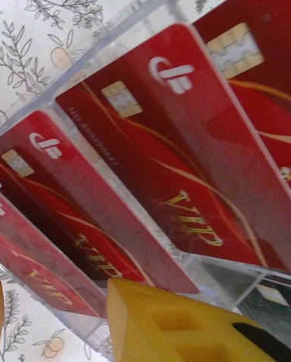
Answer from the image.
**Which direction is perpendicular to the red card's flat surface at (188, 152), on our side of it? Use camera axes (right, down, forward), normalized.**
[-0.45, 0.72, -0.53]

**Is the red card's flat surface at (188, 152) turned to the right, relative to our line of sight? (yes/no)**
no

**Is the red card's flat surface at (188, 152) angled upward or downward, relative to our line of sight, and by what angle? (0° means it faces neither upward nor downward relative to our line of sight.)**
46° downward

